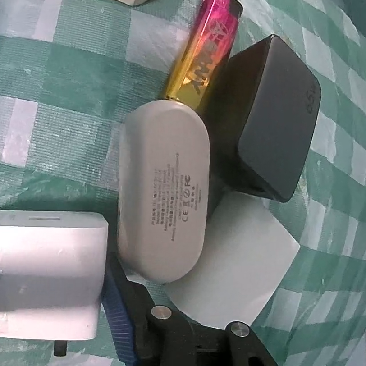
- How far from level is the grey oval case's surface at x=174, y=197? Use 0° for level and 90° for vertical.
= 3°
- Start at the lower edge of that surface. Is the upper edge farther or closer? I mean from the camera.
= Closer
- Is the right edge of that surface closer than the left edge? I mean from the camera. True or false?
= False
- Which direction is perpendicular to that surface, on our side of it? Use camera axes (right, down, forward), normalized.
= [0.40, 0.11, -0.91]
